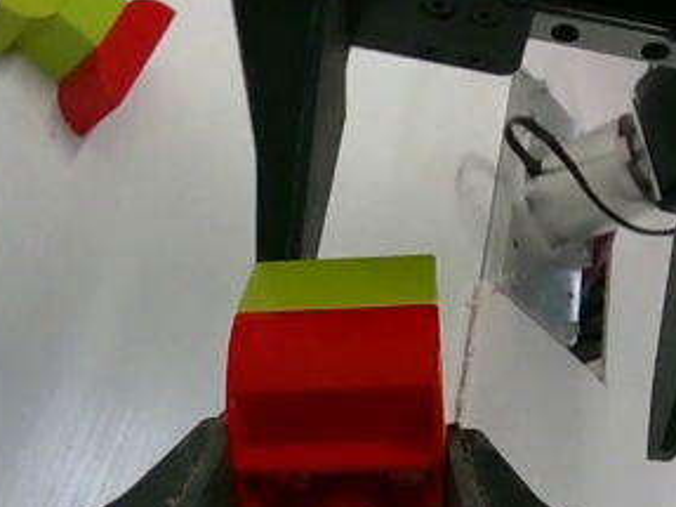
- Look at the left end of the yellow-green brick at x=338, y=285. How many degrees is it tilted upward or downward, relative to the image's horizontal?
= Downward by 4 degrees.
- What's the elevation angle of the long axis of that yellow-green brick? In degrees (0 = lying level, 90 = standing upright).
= 49 degrees.
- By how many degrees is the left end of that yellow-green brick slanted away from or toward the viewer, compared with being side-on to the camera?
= Away from the viewer by 5 degrees.
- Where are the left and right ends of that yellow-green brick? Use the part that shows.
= x=239, y=292 and x=436, y=278
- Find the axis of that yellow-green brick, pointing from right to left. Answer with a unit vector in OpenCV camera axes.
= (-0.99, 0.07, 0.08)
